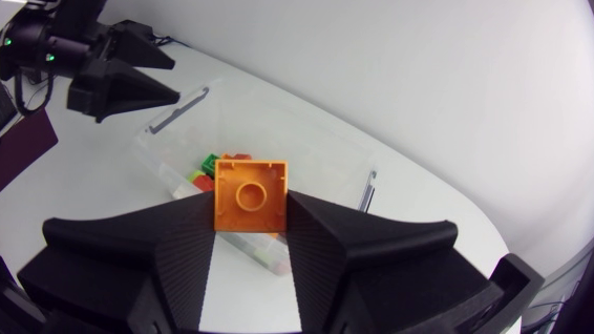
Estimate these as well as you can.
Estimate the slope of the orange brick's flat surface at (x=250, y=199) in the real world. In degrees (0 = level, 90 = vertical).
31 deg.
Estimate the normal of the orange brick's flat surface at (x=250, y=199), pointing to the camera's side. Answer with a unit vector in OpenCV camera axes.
[0.20, -0.10, -0.98]
